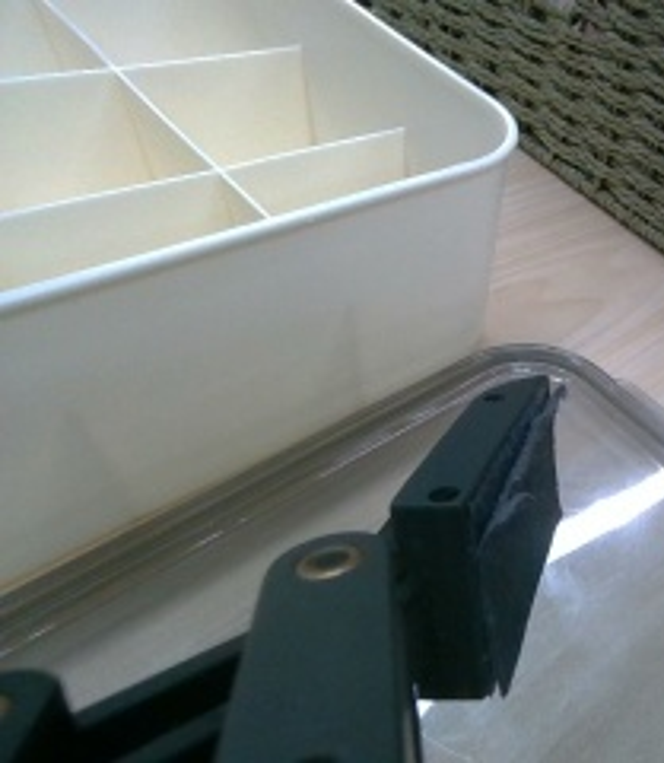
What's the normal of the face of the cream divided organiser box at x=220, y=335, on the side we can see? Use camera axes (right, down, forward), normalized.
[0.52, 0.64, -0.57]
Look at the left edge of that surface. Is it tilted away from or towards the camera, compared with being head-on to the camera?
Towards the camera
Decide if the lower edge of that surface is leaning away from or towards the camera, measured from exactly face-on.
Away from the camera
